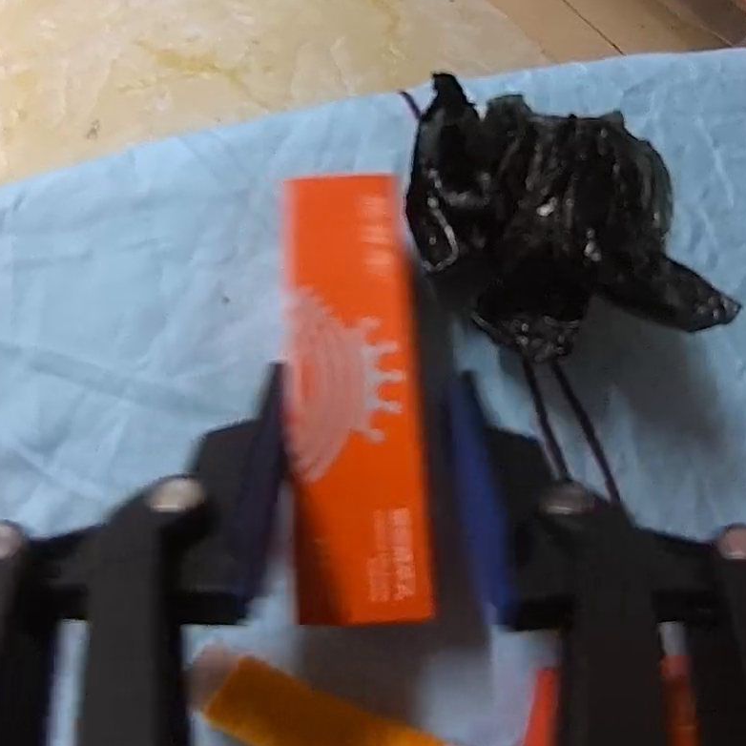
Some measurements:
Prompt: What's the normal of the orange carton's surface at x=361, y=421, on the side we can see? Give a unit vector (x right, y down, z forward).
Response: [0.02, -0.26, -0.96]

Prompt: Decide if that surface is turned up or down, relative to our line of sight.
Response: Up

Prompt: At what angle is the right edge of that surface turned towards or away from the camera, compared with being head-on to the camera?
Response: 0 deg

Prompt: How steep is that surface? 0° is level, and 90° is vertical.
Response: 1 deg

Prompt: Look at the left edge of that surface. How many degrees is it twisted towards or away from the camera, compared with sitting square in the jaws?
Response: 0 deg

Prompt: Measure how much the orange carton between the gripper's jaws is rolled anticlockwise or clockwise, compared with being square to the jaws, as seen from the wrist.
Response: 4 deg anticlockwise

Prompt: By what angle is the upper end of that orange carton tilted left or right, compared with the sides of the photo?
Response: 3 deg left

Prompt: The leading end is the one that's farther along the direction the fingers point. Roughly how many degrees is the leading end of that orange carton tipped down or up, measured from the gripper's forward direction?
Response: 47 deg up

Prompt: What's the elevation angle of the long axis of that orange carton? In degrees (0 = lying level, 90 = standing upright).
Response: 1 deg

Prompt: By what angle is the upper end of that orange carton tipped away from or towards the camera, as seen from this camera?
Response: 15 deg away

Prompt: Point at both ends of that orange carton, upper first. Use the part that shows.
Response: x=344, y=175 and x=366, y=623

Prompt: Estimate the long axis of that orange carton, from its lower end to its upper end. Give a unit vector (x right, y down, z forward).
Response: [-0.06, -0.96, 0.26]

